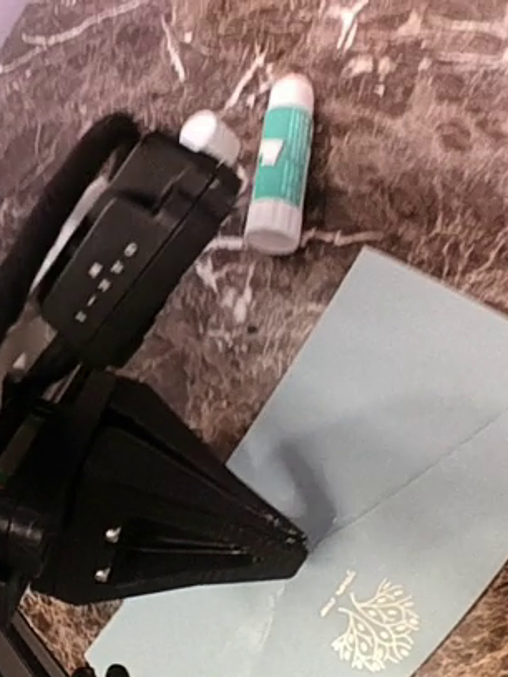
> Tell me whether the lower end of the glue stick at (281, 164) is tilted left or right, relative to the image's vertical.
left
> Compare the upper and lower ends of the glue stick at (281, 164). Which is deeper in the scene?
the upper end
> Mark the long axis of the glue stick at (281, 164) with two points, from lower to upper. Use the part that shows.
(267, 253) and (293, 73)
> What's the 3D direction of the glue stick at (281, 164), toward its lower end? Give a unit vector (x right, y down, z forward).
(-0.19, 0.94, -0.28)
